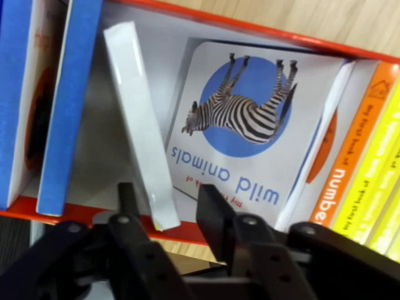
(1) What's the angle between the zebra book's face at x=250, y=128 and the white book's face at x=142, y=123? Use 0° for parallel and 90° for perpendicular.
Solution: 57°
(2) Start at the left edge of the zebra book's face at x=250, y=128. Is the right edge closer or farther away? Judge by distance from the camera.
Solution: closer
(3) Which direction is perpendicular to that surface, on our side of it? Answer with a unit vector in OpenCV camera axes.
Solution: x=-0.60, y=0.01, z=-0.80
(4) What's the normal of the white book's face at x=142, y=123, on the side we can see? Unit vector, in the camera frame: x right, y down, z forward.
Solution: x=0.30, y=0.33, z=-0.90
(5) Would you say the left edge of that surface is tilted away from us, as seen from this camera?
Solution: no
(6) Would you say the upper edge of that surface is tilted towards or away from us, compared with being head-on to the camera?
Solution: towards us
